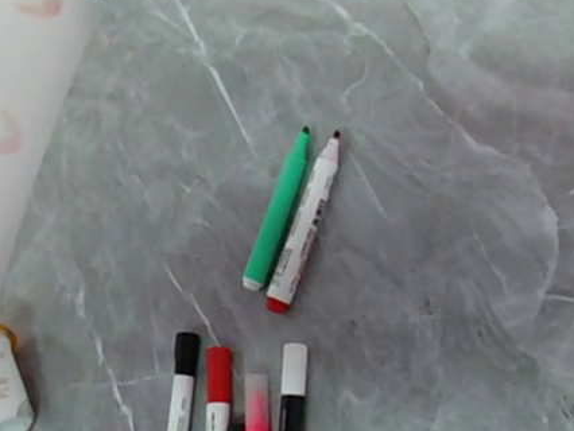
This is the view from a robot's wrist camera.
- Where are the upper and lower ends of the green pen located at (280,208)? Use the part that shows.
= (307,127) and (251,289)
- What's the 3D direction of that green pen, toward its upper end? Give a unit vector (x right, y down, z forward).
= (0.33, -0.92, 0.21)
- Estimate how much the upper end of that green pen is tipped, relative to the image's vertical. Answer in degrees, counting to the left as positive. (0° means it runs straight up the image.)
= -19
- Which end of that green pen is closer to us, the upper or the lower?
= The lower end.
